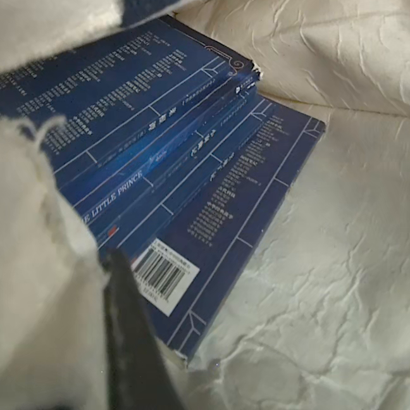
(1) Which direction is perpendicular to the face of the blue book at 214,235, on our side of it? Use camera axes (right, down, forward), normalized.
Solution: [0.29, -0.49, -0.82]
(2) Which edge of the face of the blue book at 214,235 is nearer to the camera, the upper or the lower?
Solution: Lower.
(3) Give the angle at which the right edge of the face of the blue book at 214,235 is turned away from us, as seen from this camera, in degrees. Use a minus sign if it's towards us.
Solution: 20
